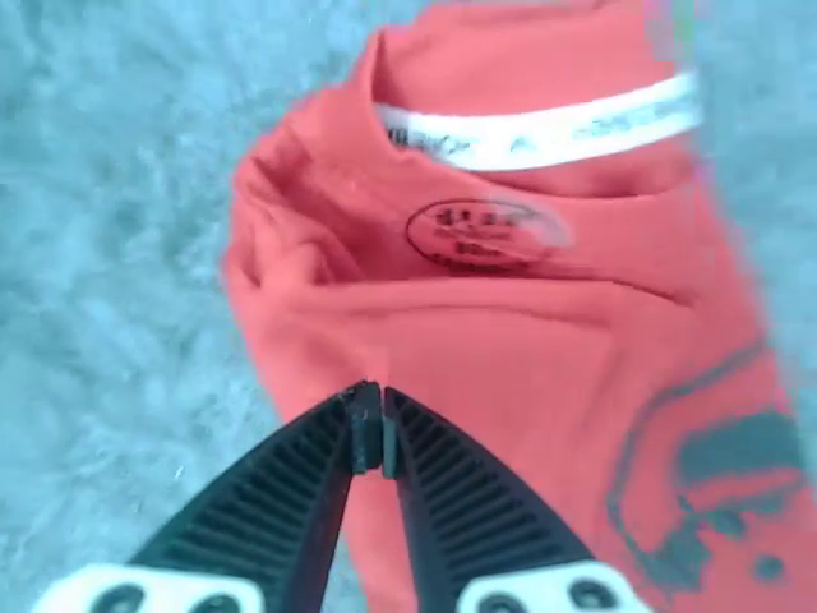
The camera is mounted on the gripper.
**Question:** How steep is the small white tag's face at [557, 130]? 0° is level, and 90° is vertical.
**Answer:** 11 degrees

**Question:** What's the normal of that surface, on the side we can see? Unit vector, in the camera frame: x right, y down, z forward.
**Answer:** x=0.02, y=0.20, z=-0.98

